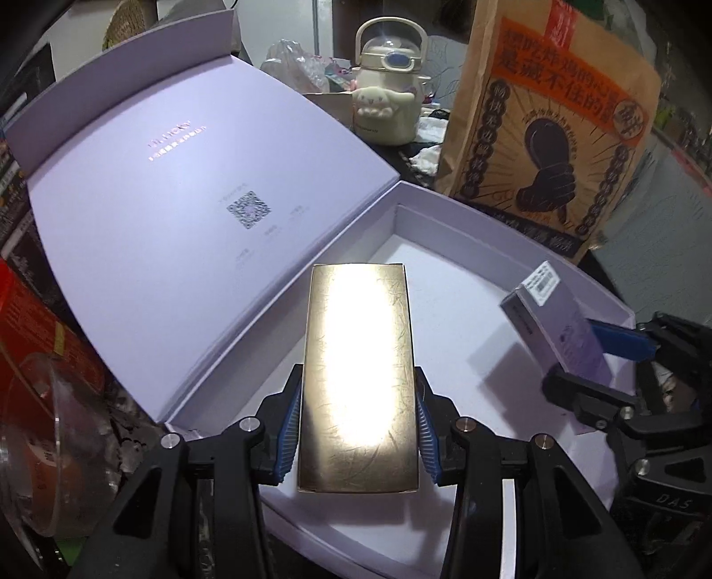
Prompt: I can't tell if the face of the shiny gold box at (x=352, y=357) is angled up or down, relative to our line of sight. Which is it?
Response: Up

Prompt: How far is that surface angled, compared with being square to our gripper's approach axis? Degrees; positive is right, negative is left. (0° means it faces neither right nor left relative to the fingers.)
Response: -4

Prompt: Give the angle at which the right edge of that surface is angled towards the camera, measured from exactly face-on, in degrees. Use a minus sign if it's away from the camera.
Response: 3

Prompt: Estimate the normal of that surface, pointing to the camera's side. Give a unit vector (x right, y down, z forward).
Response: (-0.03, -0.51, -0.86)

